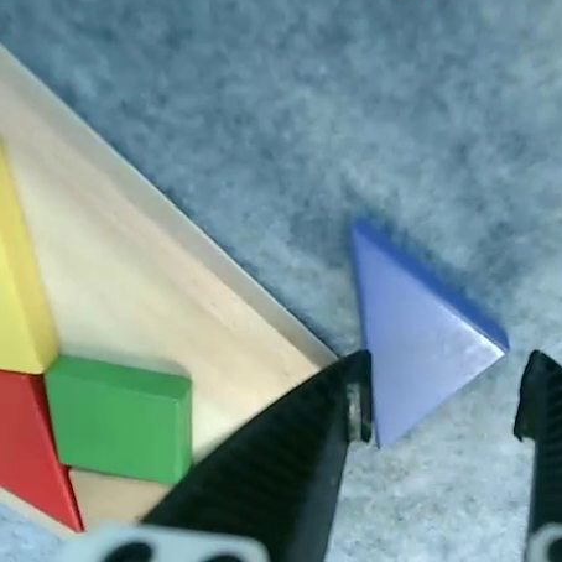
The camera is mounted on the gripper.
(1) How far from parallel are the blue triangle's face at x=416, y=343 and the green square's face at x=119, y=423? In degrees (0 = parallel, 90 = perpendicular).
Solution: 1 degree.
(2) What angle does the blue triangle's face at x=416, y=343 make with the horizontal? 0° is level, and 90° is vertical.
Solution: 0 degrees.
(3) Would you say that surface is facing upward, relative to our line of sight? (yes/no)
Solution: No.
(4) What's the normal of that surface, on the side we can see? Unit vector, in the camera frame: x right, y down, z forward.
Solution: x=-0.24, y=0.52, z=-0.82
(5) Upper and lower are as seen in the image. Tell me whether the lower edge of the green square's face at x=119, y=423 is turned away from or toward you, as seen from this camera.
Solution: Away from me.
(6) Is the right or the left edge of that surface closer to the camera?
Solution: The right edge.
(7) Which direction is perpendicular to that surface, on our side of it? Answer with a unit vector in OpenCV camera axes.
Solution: x=-0.24, y=0.51, z=-0.82
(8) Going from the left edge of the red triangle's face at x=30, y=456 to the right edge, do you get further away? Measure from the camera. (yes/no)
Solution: No.
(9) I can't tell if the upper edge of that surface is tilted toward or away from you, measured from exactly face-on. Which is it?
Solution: Toward me.
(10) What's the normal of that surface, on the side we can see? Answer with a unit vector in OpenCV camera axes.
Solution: x=-0.29, y=0.52, z=-0.81
